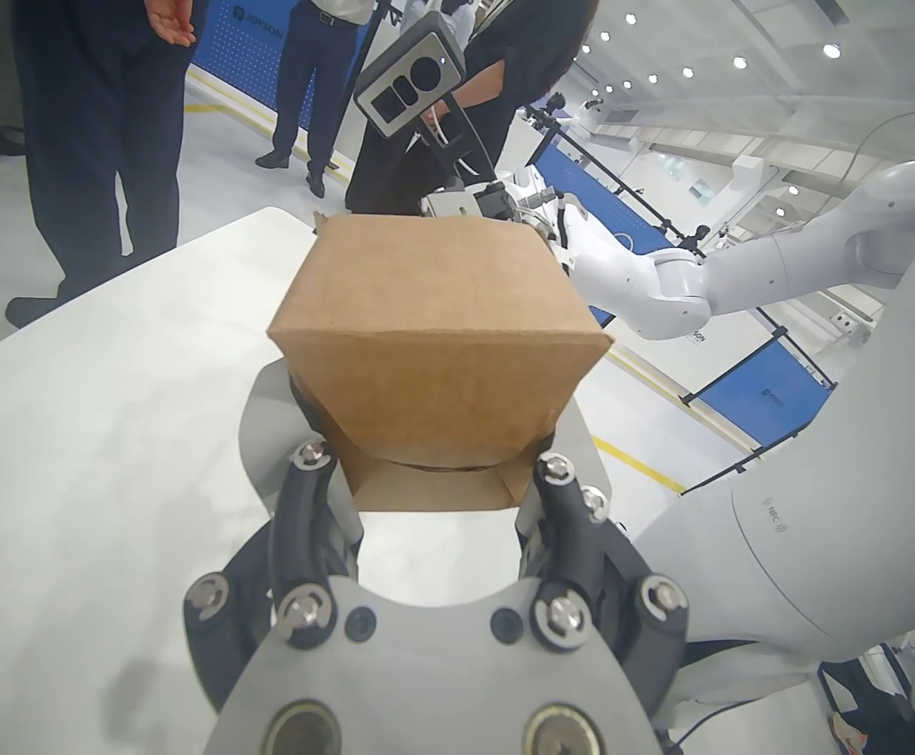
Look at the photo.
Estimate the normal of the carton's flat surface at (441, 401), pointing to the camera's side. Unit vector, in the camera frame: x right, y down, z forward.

x=0.07, y=0.71, z=-0.70

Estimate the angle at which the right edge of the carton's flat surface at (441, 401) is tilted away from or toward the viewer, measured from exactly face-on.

away by 4°

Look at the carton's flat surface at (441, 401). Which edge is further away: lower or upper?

lower

